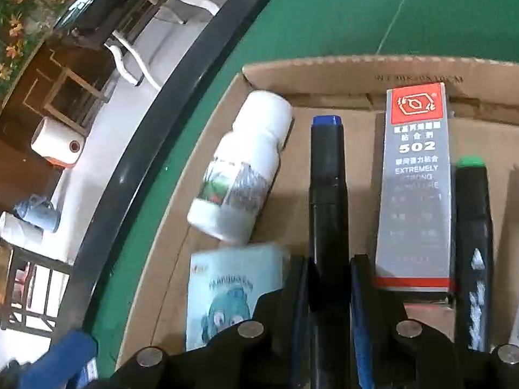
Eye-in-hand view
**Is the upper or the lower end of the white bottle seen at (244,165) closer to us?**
lower

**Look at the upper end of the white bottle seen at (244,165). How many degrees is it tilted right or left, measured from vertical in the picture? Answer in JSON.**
{"direction": "right", "degrees": 21}

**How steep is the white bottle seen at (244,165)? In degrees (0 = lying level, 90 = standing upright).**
0°

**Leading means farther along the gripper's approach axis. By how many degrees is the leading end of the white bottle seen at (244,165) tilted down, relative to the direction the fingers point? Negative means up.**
-56

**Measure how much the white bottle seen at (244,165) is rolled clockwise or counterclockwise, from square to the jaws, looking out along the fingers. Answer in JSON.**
{"direction": "clockwise", "degrees": 19}

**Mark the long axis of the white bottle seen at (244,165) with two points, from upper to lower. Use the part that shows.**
(274,93) and (218,238)

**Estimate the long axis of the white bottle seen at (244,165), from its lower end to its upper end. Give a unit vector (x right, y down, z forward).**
x=0.32, y=-0.92, z=0.23

